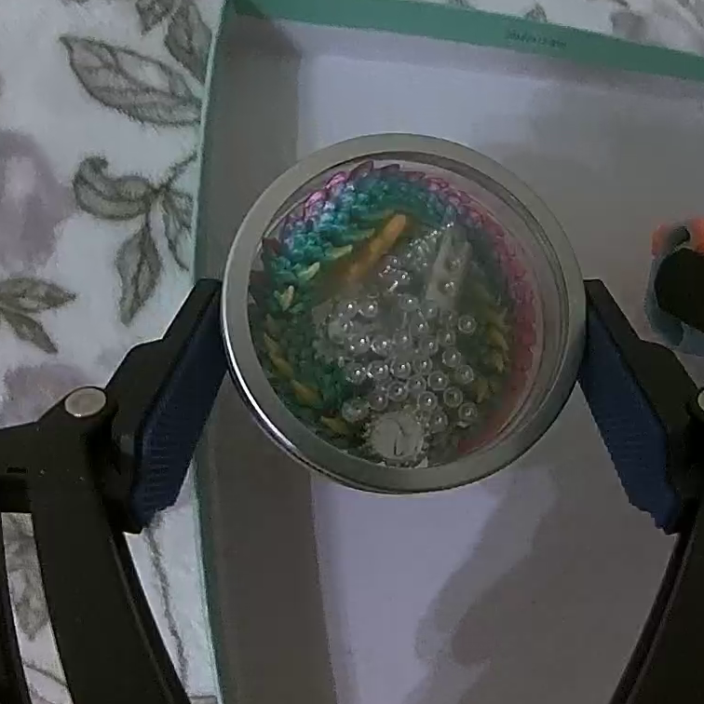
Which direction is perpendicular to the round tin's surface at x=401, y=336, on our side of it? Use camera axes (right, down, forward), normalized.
[0.14, -0.11, -0.99]
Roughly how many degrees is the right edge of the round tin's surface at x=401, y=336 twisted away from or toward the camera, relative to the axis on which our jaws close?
away by 11 deg
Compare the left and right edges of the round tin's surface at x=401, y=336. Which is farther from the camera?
right
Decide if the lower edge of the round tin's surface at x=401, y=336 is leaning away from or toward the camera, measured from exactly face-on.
toward
